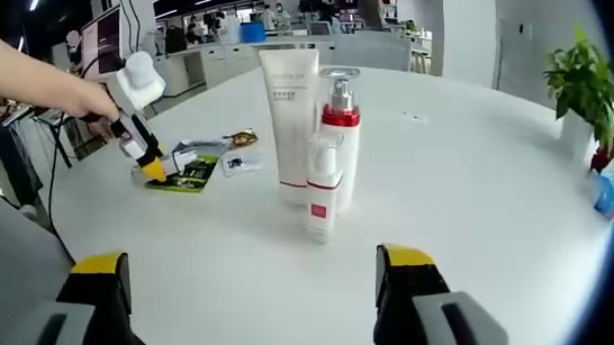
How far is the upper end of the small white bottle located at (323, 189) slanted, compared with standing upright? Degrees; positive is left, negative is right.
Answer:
1
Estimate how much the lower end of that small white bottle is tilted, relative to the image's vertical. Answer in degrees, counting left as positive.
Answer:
2
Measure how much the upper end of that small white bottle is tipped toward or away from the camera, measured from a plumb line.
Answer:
6° away from the camera.
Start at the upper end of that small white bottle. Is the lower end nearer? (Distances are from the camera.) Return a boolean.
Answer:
False
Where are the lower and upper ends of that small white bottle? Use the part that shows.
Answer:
(319, 243) and (324, 135)
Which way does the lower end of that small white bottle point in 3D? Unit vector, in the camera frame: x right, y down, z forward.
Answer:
x=0.01, y=0.87, z=0.50
